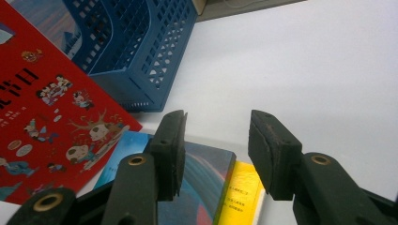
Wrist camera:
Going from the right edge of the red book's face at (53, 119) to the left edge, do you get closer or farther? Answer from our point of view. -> Closer.
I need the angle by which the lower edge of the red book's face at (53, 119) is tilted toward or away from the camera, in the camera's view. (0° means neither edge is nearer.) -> Away by 22°.
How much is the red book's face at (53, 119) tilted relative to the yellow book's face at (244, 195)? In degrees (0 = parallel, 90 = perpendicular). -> 85°.
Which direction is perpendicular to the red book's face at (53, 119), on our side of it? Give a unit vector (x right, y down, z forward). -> x=0.68, y=0.35, z=-0.65
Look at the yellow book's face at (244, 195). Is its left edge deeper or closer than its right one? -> Deeper.
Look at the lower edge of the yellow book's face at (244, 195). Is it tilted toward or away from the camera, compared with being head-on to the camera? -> Toward.
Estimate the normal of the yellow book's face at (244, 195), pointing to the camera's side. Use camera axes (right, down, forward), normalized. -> x=-0.33, y=-0.53, z=-0.78
